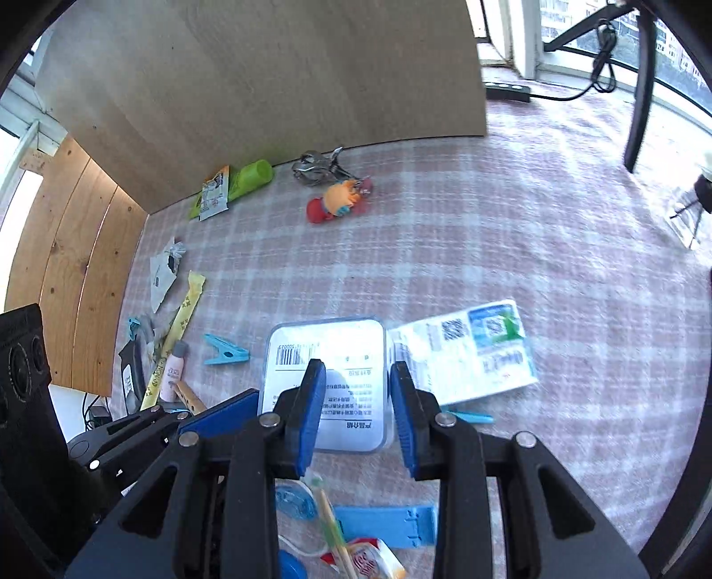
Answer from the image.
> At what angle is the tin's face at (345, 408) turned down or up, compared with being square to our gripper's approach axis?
up by 33 degrees
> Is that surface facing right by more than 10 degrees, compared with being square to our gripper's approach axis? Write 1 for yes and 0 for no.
0
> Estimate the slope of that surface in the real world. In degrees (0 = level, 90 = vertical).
4 degrees
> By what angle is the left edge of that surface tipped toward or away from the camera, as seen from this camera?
away from the camera by 21 degrees
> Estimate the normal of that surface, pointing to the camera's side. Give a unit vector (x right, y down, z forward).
(-0.32, -0.33, -0.89)
